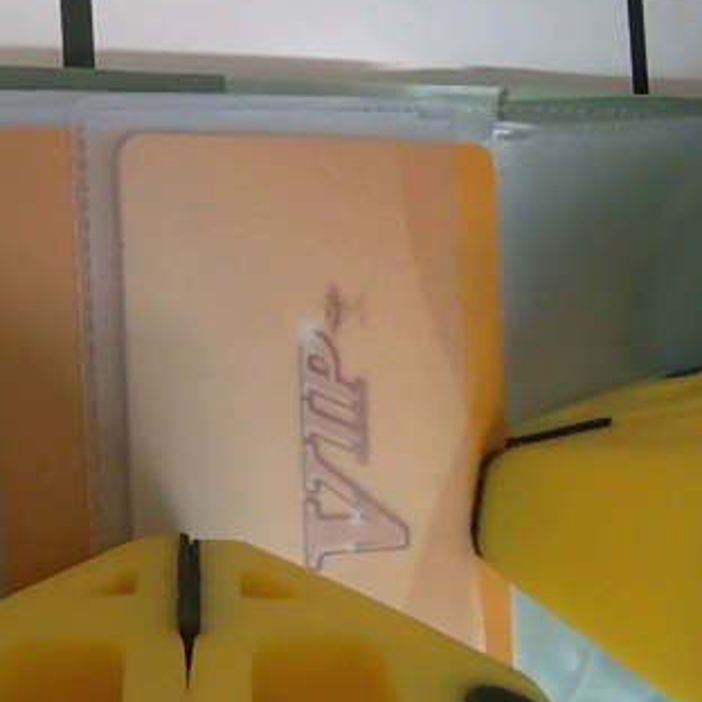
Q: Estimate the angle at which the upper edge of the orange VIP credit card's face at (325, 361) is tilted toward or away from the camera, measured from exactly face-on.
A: Toward by 5 deg
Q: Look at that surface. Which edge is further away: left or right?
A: Right
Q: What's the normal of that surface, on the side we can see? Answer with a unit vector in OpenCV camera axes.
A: x=0.56, y=0.06, z=-0.82
